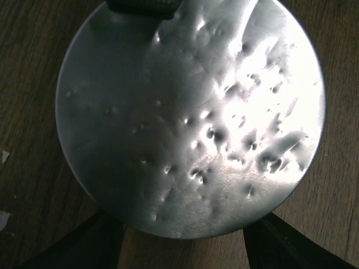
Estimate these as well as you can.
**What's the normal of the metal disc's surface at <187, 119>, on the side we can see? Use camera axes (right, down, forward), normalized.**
(0.00, 0.08, -1.00)

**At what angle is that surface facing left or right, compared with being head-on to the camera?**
right by 2°

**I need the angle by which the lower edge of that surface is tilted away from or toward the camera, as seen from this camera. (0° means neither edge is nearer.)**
0°

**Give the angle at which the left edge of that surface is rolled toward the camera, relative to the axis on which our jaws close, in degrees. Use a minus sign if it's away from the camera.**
1

